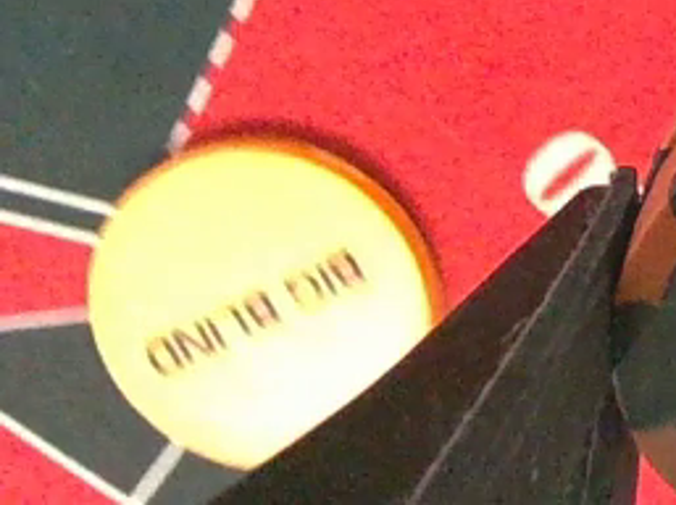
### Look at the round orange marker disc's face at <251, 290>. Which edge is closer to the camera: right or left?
right

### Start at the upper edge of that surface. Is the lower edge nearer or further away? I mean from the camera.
further away

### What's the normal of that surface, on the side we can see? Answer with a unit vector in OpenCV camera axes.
x=-0.41, y=0.42, z=-0.81

